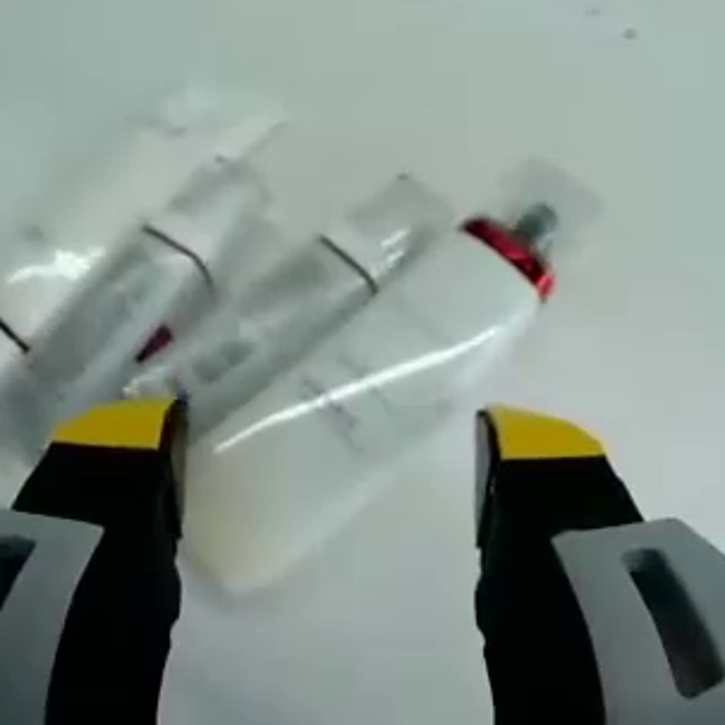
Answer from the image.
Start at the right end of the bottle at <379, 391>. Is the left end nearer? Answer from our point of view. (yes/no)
yes
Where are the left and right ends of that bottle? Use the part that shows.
<186, 548> and <550, 208>
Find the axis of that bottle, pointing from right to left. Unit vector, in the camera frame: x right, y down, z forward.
(-0.70, 0.65, -0.30)
